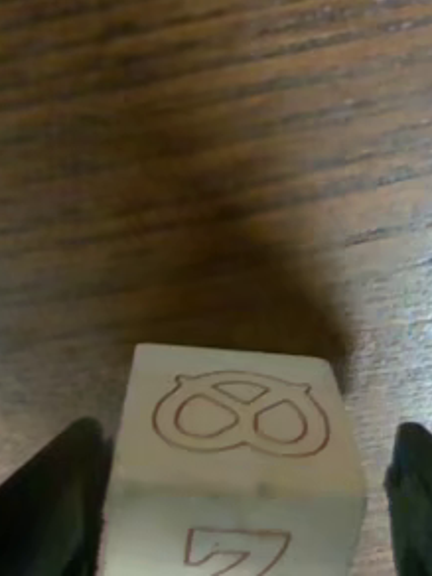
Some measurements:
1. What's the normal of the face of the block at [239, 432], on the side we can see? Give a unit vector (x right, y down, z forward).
[0.10, -0.87, -0.48]
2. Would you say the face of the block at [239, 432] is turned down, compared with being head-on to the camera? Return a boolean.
False
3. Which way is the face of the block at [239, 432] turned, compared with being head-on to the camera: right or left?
Right.
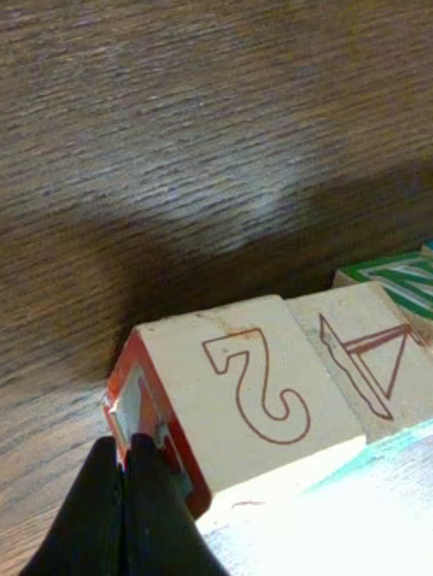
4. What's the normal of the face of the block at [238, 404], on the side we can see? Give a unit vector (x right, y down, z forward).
[0.27, -0.60, -0.76]
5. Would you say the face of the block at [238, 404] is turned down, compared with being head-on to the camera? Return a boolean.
False
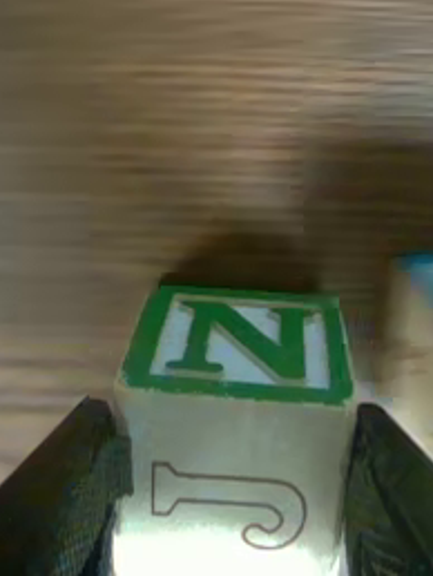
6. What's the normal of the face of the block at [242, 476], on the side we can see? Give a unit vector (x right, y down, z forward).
[-0.04, 0.36, -0.93]
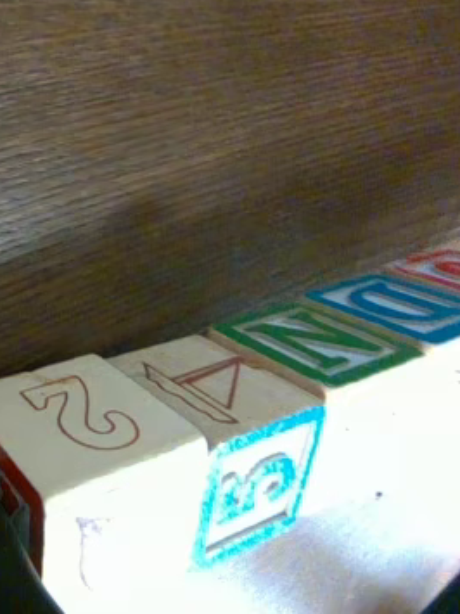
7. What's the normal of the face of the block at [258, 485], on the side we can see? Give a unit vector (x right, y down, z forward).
[0.75, 0.33, -0.58]
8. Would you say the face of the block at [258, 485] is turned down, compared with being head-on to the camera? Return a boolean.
True
